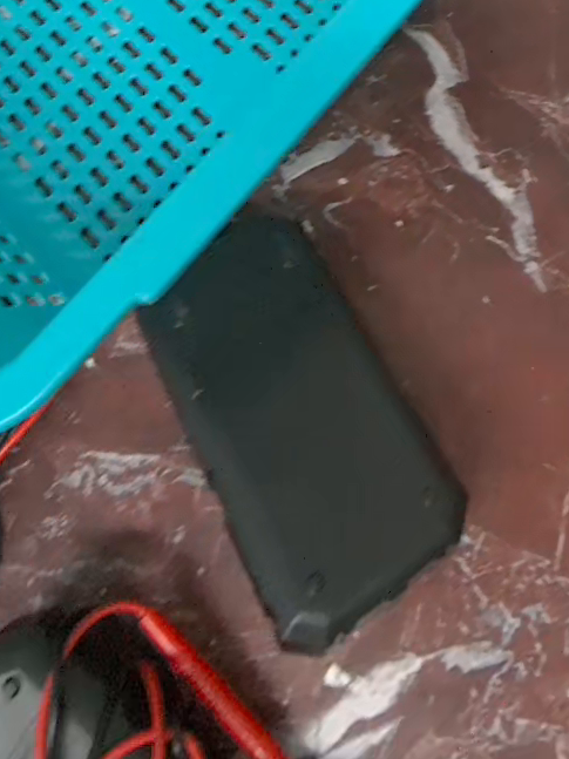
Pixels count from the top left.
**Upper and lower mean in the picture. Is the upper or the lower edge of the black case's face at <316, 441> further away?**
Upper.

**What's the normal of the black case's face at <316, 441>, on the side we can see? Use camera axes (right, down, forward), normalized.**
x=0.02, y=-0.35, z=-0.94

